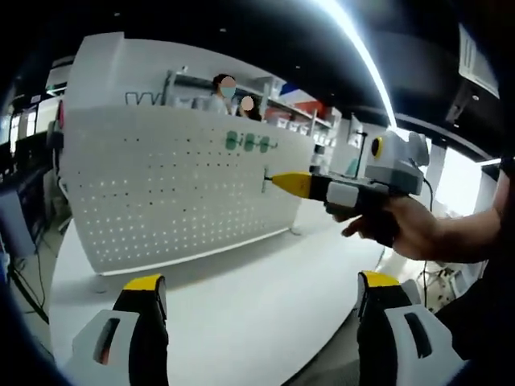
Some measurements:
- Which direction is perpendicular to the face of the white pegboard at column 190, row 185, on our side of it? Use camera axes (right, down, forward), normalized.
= [0.62, 0.36, -0.69]
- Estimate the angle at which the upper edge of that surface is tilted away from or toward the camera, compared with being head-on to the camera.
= Toward by 20°
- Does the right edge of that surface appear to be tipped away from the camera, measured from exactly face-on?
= Yes
